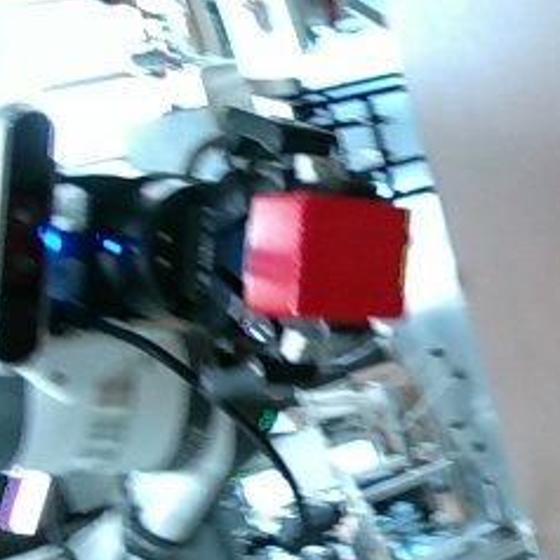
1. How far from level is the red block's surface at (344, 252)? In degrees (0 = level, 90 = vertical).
77°.
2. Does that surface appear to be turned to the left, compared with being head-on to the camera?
No.
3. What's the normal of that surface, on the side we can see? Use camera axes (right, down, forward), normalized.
[0.30, 0.02, -0.95]
